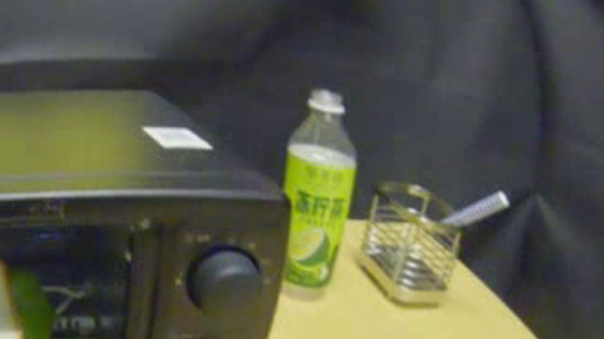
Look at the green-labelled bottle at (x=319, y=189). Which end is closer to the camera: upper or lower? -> The upper end
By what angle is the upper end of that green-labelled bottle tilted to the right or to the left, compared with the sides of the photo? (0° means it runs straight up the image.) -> To the right by 4 degrees
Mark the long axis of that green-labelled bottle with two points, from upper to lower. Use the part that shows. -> (x=320, y=88) and (x=307, y=289)
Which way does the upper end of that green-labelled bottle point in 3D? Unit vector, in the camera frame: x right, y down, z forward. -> (0.11, -0.99, -0.12)
